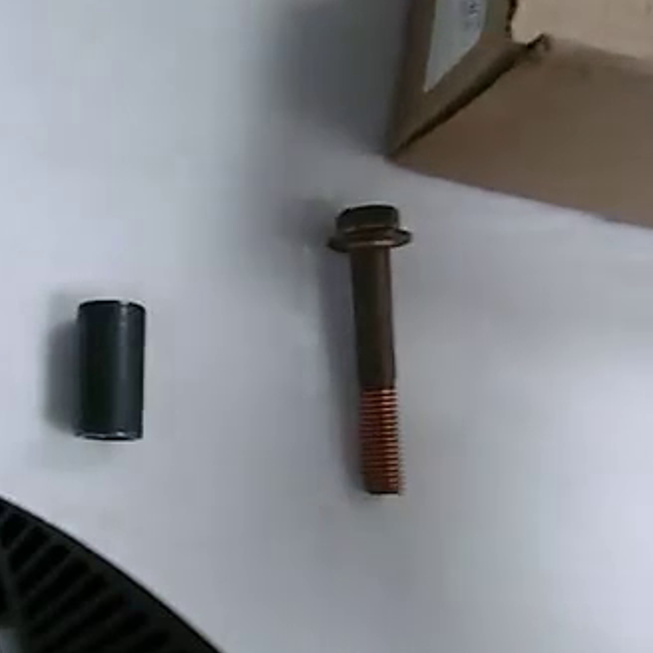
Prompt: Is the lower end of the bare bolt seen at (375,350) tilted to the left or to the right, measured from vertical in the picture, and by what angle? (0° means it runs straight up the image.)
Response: to the right by 3°

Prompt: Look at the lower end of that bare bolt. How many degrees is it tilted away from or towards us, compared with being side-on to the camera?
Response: towards us by 8°

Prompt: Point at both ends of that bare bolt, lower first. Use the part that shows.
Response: (382,494) and (368,205)

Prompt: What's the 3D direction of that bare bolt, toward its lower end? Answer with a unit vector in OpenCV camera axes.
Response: [0.05, 0.99, -0.16]

